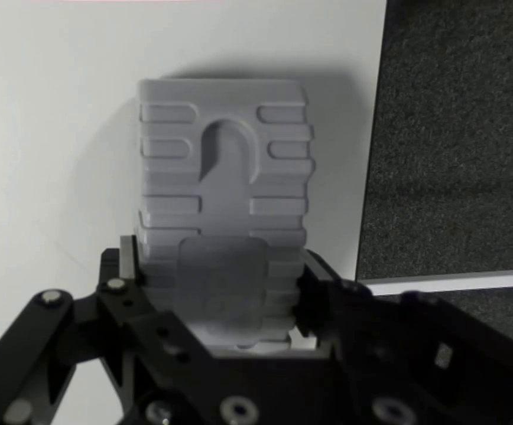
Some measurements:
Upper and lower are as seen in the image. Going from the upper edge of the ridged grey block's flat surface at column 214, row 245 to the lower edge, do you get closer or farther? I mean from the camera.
farther
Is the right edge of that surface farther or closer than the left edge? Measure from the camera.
farther
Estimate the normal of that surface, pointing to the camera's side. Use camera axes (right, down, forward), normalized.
(0.32, 0.20, -0.93)
